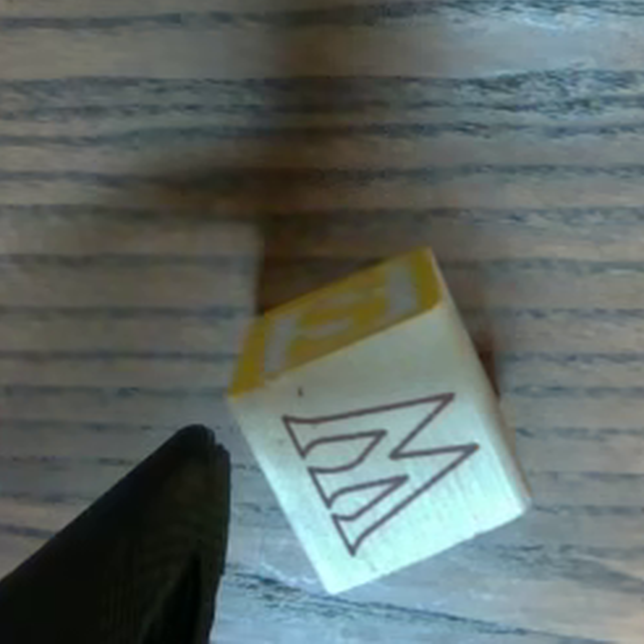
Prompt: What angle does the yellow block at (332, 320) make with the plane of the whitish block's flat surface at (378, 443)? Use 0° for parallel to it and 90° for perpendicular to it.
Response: 8°

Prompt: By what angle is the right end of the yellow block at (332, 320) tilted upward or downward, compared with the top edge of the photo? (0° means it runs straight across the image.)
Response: up by 25°

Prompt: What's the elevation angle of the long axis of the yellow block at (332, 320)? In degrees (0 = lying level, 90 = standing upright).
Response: 8°

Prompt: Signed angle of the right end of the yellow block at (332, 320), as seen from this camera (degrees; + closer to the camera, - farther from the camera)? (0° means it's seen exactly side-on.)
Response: 3

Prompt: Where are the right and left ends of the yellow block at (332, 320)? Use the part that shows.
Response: (438, 271) and (221, 370)

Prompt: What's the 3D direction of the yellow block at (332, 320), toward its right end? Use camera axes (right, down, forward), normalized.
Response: [0.91, -0.41, -0.06]

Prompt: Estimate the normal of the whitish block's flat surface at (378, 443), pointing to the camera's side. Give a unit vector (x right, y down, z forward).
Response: [-0.06, 0.33, -0.94]

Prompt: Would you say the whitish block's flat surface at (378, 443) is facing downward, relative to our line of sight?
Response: yes

